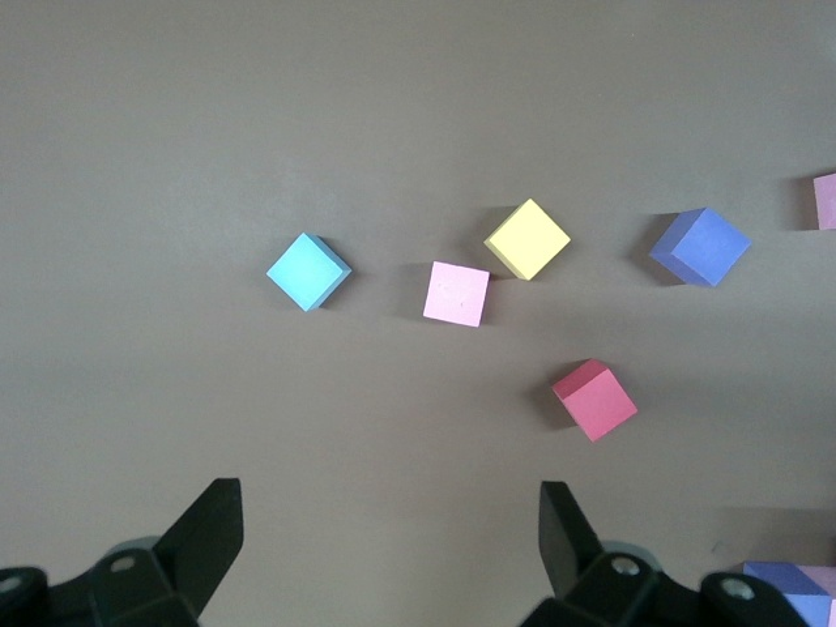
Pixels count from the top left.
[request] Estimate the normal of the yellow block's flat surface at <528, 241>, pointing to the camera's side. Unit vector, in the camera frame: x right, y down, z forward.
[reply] (-0.03, 0.10, -0.99)
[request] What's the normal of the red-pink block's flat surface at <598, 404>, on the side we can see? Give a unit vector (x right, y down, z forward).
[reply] (-0.03, 0.09, -1.00)
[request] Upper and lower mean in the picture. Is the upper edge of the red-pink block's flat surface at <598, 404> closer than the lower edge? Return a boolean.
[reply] True
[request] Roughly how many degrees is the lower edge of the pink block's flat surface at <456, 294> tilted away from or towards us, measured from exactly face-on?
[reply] Away from us by 4 deg
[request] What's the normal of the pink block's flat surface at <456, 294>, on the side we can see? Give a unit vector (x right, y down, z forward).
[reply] (-0.02, 0.11, -0.99)
